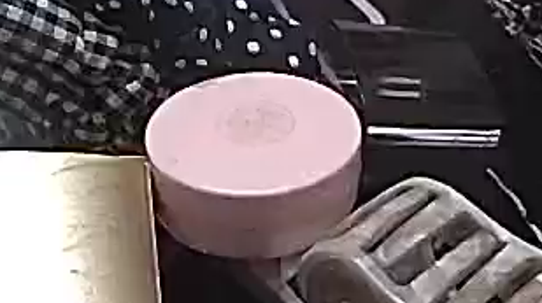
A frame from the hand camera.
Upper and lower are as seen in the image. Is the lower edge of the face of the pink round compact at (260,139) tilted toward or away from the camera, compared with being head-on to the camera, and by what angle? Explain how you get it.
Normal (right, down, forward): (0.00, -0.79, -0.62)
Result: 53° toward
